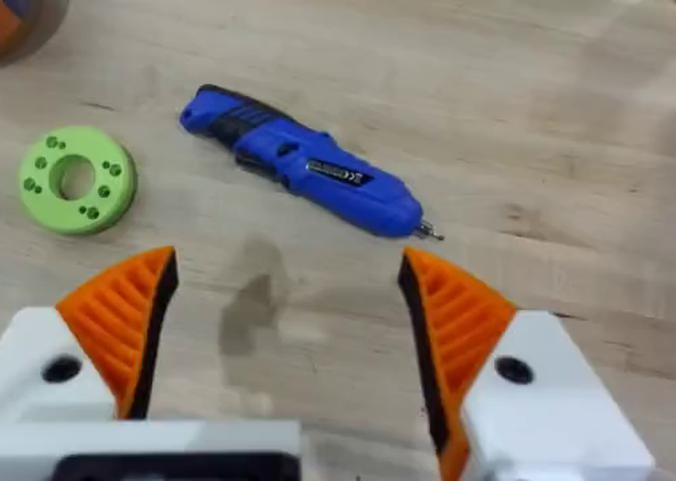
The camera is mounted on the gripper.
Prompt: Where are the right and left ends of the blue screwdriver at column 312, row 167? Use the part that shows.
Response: column 436, row 239 and column 189, row 96

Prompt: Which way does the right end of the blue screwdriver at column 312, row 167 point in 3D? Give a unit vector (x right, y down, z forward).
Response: (0.86, 0.50, 0.12)

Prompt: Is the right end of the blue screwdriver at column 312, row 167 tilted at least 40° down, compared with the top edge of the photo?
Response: no

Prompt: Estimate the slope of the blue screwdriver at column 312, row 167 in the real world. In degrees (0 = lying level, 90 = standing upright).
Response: 2°

